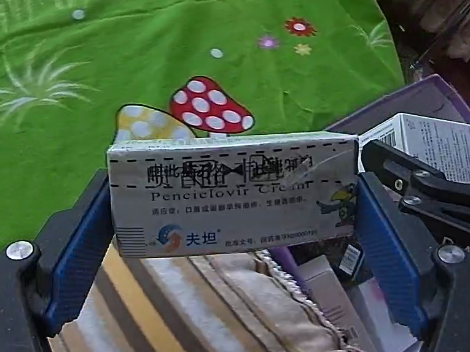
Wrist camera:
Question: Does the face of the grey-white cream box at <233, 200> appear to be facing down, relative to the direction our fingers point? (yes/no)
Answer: no

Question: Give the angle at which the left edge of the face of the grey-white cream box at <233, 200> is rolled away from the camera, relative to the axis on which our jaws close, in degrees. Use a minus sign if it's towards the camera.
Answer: -7

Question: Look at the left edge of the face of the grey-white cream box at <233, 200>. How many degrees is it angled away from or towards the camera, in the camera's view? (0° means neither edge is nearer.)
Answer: 8° towards the camera

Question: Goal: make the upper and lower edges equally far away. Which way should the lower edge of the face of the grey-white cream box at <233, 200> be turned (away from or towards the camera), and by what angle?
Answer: turn it 16° towards the camera

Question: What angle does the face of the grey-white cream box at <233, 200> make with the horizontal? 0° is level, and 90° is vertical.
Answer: 38°

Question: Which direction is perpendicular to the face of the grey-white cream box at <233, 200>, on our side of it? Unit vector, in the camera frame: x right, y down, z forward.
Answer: x=0.13, y=0.21, z=-0.97

